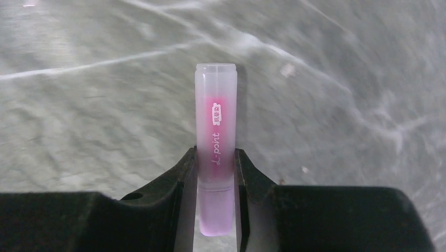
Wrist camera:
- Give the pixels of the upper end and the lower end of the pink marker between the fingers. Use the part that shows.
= (216, 63) and (215, 235)
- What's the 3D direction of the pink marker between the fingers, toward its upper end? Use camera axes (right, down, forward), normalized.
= (0.01, -0.96, -0.30)
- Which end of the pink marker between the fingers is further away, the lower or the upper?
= The lower end
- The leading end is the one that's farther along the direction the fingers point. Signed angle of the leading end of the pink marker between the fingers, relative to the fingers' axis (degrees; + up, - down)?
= 57
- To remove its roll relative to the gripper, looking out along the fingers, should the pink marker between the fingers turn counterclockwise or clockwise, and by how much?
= Turn it counterclockwise by 1 degree
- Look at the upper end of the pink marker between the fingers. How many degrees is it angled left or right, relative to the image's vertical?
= 0 degrees
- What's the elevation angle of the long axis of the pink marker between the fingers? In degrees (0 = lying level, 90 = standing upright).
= 4 degrees
